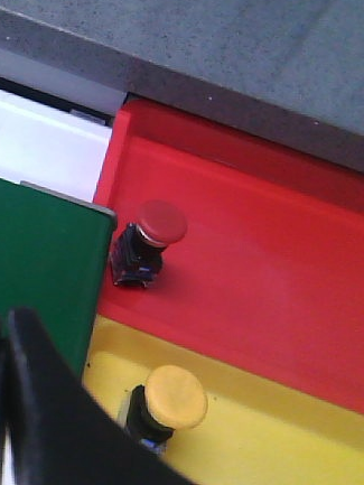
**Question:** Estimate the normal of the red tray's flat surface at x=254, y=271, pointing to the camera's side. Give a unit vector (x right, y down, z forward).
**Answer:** x=0.42, y=-0.55, z=-0.72

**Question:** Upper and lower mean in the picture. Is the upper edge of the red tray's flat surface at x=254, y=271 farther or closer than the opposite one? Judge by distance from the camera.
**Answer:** farther

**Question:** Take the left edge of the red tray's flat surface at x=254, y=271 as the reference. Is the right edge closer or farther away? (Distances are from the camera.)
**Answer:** farther away

